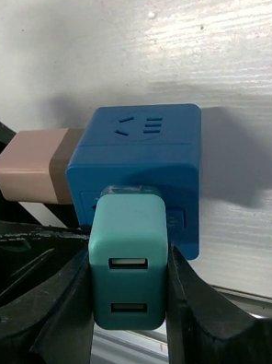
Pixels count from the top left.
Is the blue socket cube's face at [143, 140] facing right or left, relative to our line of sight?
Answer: left
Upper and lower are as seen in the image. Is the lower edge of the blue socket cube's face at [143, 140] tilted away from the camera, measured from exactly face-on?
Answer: no
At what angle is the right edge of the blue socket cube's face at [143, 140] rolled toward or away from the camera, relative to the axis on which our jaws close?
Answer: 4 degrees toward
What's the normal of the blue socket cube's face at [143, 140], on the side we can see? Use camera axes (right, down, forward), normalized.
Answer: x=-0.10, y=-0.80, z=-0.60
